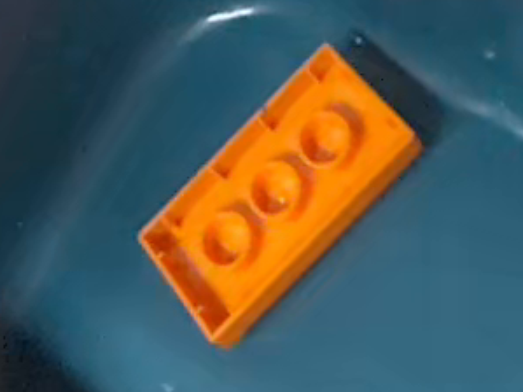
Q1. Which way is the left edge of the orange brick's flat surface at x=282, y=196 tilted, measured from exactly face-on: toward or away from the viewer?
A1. away

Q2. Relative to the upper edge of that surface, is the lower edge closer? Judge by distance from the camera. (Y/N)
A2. Y

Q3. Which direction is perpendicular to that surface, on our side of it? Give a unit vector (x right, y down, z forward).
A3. x=-0.38, y=-0.24, z=-0.89

